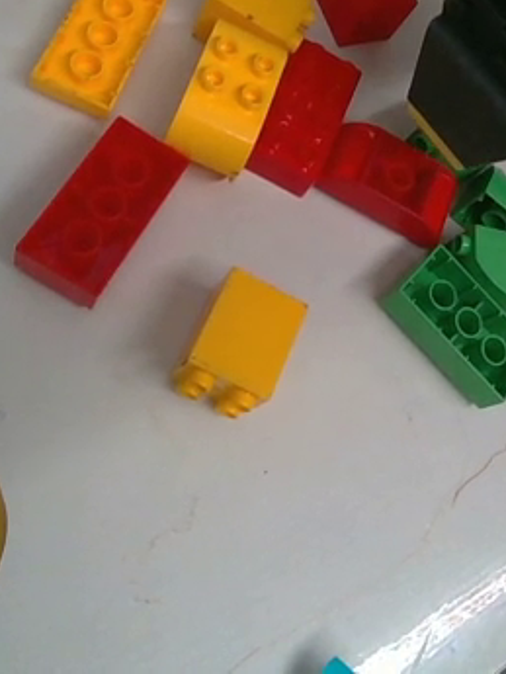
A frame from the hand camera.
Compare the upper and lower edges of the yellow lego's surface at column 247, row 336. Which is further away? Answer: Upper.
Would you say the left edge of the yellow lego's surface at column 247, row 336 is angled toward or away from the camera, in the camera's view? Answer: Toward.
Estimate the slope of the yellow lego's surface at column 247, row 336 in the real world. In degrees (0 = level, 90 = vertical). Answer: 2 degrees.
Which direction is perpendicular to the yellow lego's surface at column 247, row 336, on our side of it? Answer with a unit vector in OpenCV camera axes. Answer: x=0.26, y=-0.21, z=-0.94
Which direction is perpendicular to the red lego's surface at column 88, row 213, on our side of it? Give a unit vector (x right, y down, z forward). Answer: x=0.35, y=-0.14, z=-0.93
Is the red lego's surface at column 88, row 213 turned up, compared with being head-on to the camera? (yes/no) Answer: Yes.
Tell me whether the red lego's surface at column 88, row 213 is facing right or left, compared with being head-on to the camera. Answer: Right.
